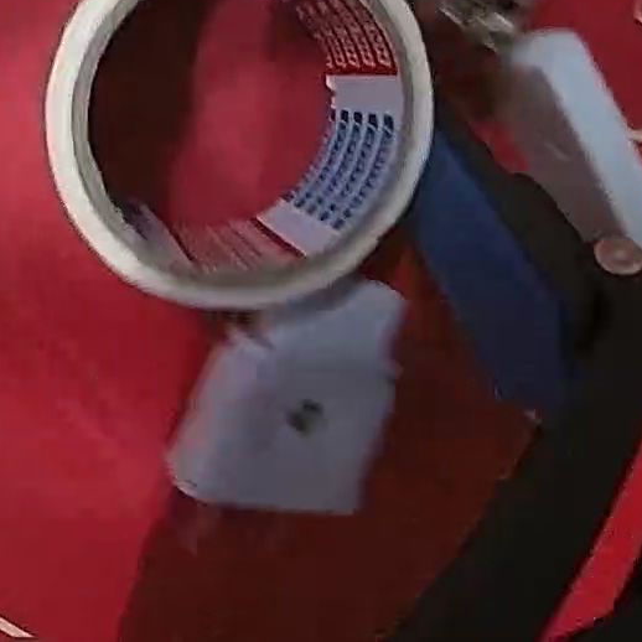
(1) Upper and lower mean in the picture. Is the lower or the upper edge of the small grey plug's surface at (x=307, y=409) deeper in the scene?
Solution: Lower
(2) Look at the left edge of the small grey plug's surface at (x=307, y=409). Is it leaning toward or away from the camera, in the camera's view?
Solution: Toward
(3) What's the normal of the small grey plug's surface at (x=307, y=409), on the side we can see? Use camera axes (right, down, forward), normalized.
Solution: (0.36, 0.22, -0.91)
